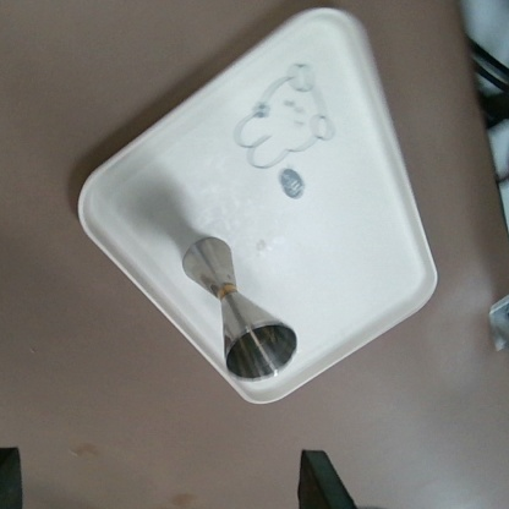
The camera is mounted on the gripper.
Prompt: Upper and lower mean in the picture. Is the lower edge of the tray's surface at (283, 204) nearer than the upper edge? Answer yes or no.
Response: no

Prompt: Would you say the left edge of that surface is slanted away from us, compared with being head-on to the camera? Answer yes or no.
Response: no

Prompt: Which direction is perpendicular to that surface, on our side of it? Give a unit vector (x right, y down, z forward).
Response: (0.37, 0.50, -0.79)

